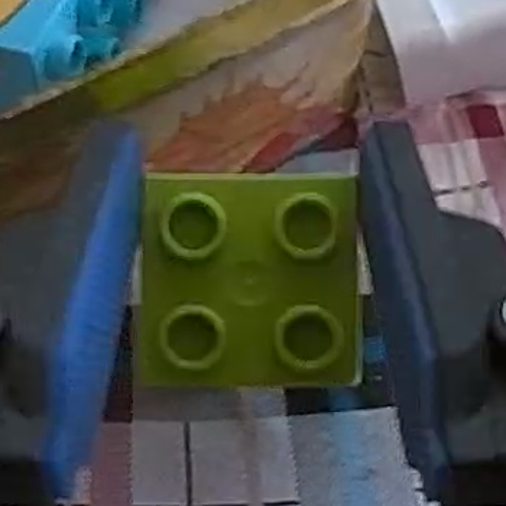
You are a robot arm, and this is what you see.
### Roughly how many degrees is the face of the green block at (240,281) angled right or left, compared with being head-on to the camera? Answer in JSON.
{"direction": "left", "degrees": 5}

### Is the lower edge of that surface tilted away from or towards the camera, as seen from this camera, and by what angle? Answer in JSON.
{"direction": "away", "degrees": 9}

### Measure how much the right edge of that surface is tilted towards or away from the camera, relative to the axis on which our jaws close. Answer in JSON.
{"direction": "towards", "degrees": 5}

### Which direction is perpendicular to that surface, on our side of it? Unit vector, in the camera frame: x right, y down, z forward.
x=-0.07, y=0.12, z=-0.99

